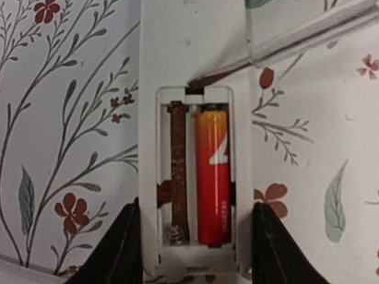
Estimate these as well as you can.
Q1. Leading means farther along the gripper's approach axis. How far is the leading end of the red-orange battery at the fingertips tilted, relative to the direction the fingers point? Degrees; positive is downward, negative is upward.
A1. -52

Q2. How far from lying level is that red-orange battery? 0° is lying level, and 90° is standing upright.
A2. 4°.

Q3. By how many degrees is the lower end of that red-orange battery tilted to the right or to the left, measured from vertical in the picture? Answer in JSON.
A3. {"direction": "none", "degrees": 0}

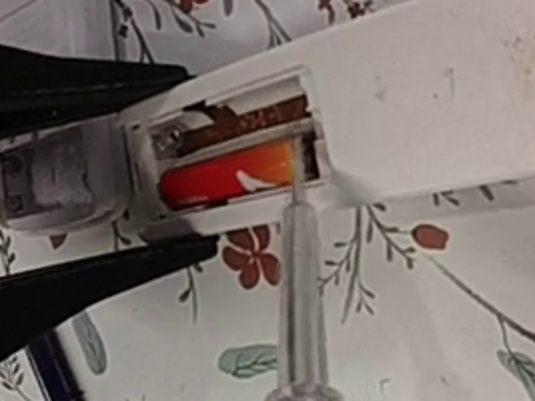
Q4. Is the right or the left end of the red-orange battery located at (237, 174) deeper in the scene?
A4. The left end.

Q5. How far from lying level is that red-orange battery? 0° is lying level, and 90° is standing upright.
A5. 7°.

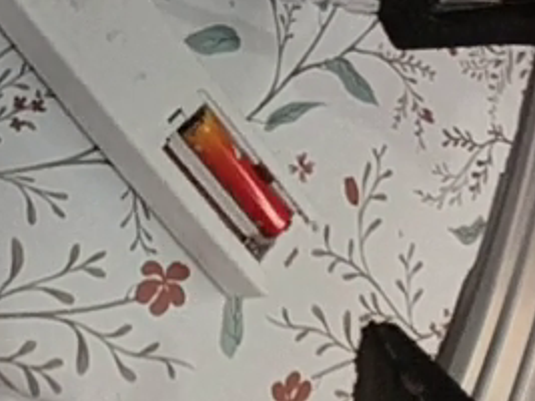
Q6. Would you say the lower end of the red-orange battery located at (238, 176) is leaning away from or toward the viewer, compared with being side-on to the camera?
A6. Away.

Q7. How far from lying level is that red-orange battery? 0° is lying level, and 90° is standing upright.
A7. 4°.

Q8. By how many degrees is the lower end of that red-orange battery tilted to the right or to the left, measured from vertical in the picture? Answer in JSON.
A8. {"direction": "right", "degrees": 40}

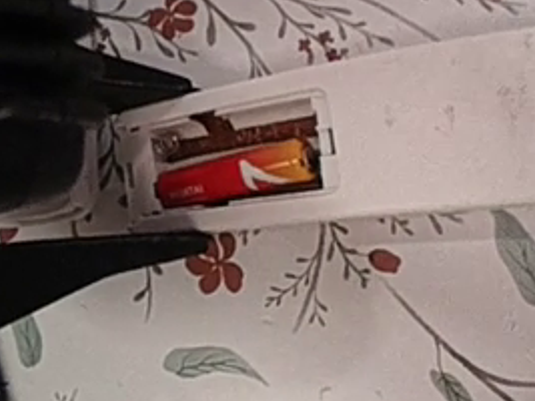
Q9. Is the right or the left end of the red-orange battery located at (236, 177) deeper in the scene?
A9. The left end.

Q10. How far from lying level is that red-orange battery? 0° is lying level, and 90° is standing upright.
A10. 6°.

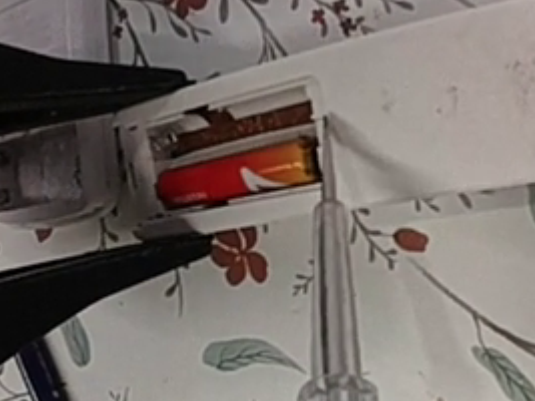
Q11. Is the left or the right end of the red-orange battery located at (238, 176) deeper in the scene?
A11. The left end.

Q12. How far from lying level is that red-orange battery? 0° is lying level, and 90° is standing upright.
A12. 4°.

